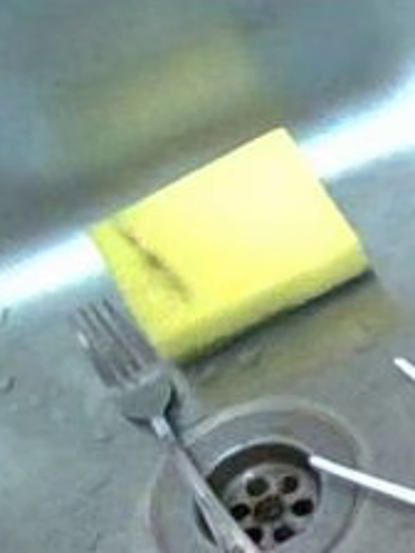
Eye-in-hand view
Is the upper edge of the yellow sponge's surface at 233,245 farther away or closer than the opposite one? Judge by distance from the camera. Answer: farther away
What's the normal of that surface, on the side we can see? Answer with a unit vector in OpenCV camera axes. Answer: x=-0.30, y=-0.46, z=-0.84
